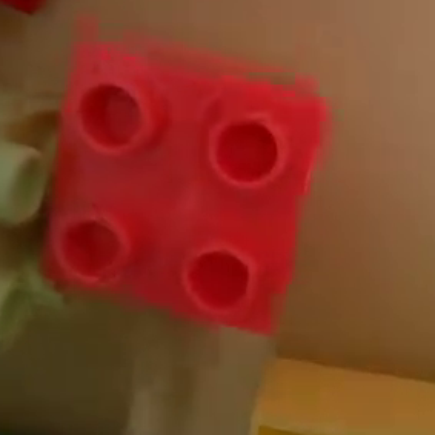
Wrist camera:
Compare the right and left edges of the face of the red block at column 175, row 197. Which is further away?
The left edge.
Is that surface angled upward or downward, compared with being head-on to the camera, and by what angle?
8 degrees downward.
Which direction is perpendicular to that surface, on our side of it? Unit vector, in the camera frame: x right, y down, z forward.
(-0.20, 0.17, -0.97)
